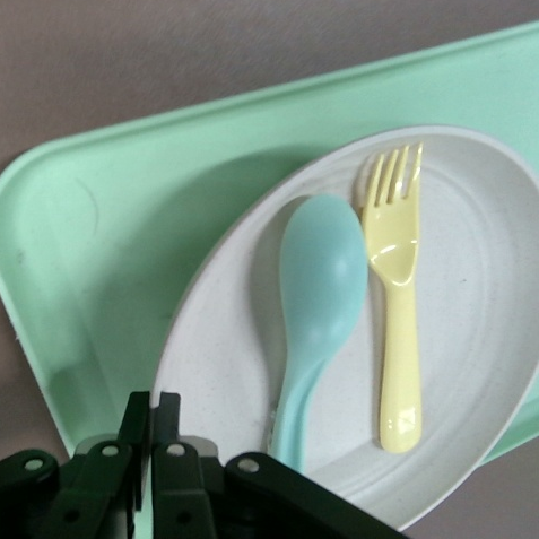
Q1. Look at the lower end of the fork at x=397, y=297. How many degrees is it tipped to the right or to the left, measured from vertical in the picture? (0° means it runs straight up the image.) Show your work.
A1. Ends: lower x=404, y=454; upper x=388, y=147
Result: right by 3 deg

